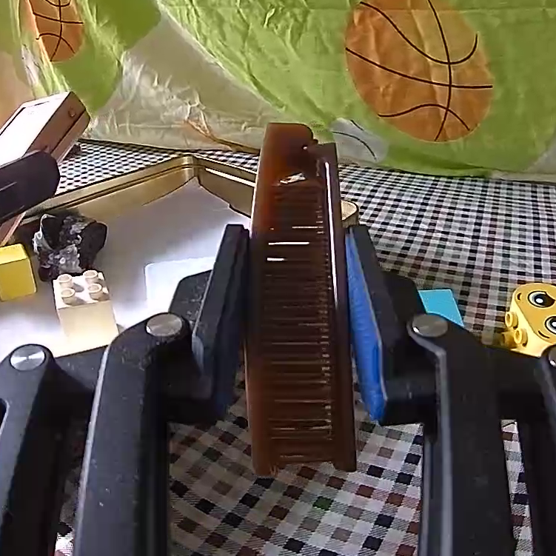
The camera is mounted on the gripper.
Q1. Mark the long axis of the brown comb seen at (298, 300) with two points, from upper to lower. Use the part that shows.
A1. (291, 123) and (304, 475)

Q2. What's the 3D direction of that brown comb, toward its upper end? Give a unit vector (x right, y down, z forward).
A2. [-0.01, -0.94, 0.33]

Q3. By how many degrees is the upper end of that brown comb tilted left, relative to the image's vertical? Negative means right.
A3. 2

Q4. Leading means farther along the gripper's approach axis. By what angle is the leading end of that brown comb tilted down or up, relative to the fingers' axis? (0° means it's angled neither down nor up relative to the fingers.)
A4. 36° up

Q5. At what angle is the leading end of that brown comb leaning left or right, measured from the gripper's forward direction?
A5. 2° left

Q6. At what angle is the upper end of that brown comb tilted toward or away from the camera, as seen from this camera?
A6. 19° away

